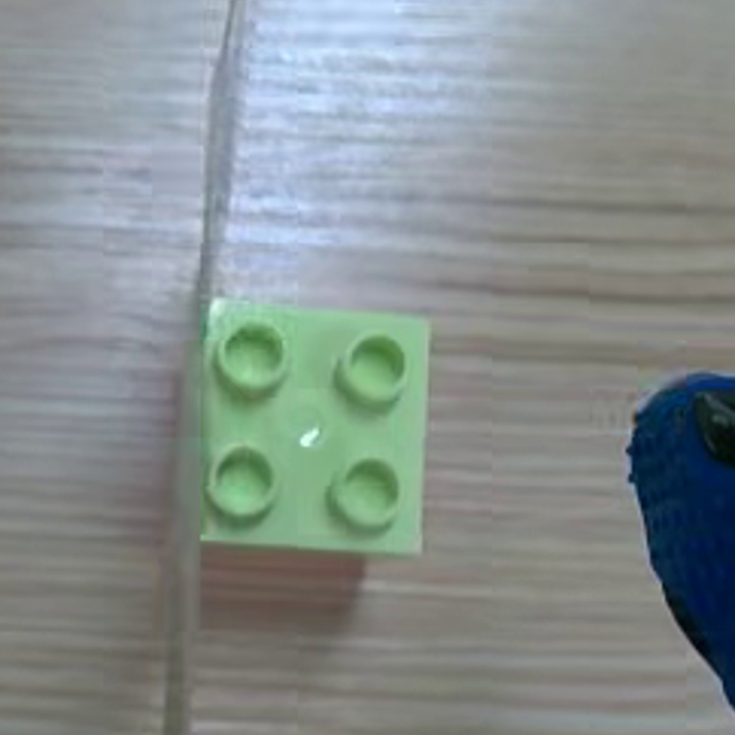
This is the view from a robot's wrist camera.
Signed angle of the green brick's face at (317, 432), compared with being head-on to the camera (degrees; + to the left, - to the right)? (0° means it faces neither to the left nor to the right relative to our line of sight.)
-6

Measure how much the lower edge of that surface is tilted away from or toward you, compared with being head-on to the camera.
Toward me by 4 deg

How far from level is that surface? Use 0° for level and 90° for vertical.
5 deg

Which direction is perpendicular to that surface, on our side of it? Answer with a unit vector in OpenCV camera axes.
[0.15, -0.12, -0.98]

